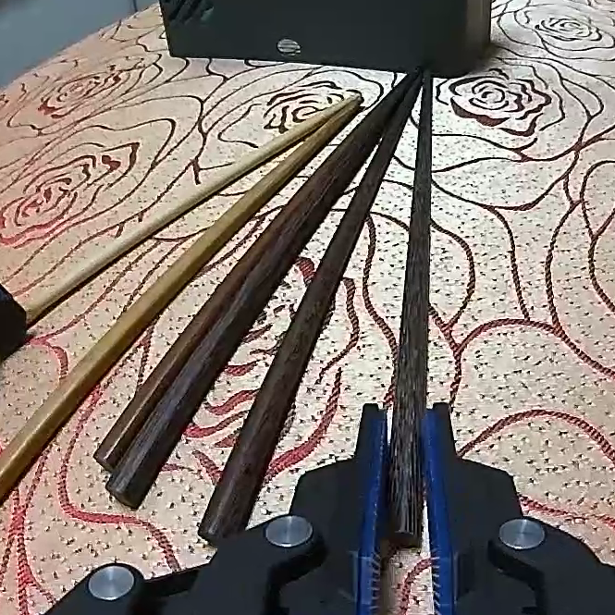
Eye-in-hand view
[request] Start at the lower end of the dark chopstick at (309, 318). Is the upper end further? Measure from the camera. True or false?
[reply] True
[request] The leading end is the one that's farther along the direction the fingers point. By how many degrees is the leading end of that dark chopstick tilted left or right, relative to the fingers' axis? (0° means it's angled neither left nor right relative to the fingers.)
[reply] Right by 12 degrees
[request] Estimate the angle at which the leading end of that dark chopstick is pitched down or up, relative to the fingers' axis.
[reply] Up by 27 degrees
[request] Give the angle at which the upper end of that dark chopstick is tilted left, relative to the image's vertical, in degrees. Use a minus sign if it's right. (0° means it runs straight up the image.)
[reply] -24
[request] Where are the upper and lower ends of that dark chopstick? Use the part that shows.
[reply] (412, 94) and (216, 545)
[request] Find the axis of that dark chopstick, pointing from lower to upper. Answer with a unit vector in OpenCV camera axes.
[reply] x=0.31, y=-0.68, z=0.66
